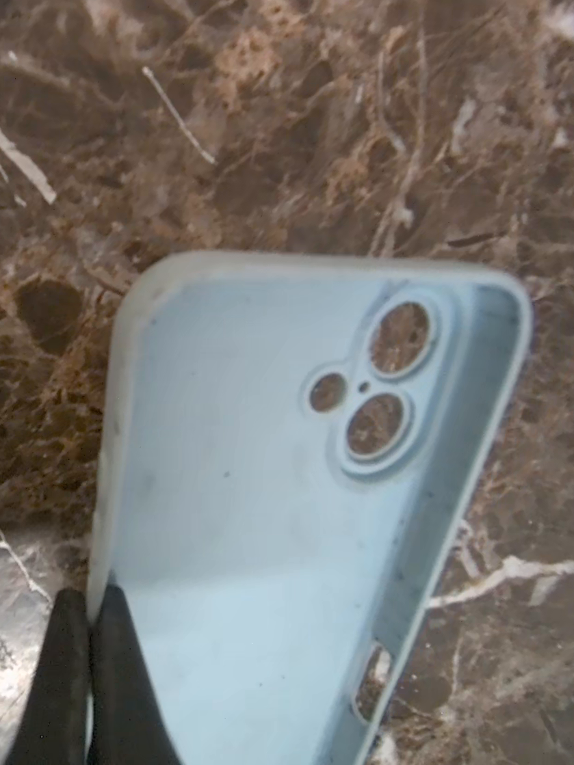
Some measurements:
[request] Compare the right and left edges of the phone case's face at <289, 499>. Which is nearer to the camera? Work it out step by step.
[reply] Normal (right, down, forward): [0.62, 0.16, -0.77]
Result: left
